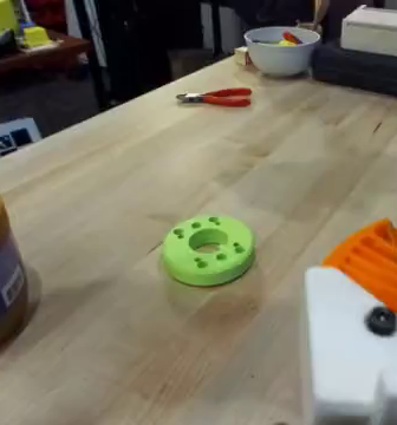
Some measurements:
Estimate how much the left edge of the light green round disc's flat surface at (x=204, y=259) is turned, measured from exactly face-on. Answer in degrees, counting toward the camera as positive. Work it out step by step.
Normal (right, down, forward): (-0.11, -0.80, -0.58)
Result: -9
